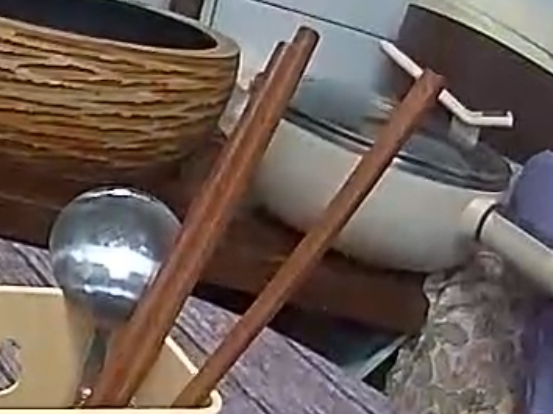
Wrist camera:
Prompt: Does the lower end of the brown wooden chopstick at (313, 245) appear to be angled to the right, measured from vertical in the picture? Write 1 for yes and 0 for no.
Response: 0

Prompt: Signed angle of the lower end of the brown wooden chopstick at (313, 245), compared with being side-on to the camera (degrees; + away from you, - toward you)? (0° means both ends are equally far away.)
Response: 1

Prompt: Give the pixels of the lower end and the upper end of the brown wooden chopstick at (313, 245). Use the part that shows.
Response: (180, 410) and (436, 74)

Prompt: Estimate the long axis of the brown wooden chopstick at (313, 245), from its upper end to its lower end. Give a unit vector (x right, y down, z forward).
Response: (-0.61, 0.79, 0.01)

